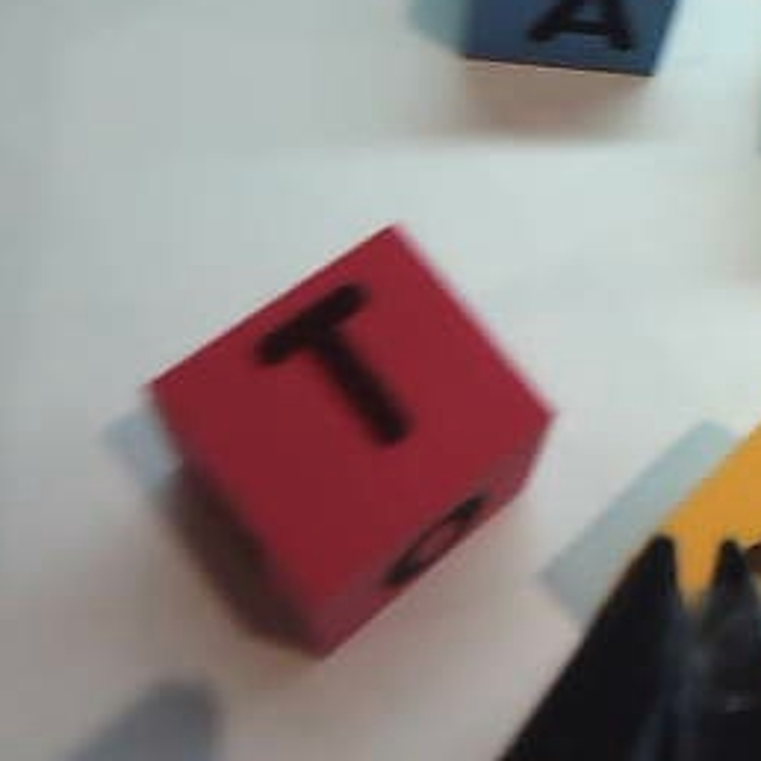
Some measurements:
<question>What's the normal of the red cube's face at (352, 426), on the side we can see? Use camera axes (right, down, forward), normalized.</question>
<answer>(-0.02, -0.32, -0.95)</answer>
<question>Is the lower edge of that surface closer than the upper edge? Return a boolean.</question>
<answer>true</answer>
